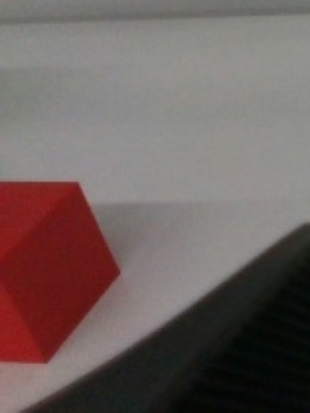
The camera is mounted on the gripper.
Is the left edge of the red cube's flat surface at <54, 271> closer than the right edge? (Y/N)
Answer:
Y
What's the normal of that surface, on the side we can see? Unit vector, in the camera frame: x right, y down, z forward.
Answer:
[0.84, 0.04, -0.54]
